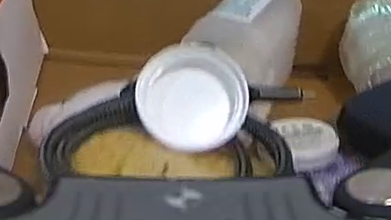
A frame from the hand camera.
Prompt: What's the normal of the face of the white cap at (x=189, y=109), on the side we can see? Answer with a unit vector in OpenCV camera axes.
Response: x=0.19, y=-0.46, z=-0.87

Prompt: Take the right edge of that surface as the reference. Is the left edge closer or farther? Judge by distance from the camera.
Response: Closer.

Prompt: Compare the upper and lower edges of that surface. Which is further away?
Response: Upper.

